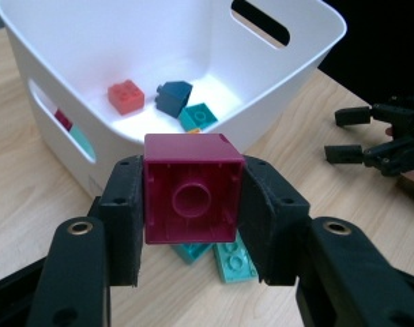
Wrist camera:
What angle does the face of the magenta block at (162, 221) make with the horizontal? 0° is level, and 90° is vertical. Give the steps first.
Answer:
Normal (right, down, forward): x=0.18, y=0.19, z=-0.96
Up: x=0.30, y=-0.53, z=-0.79
Result: 44 degrees
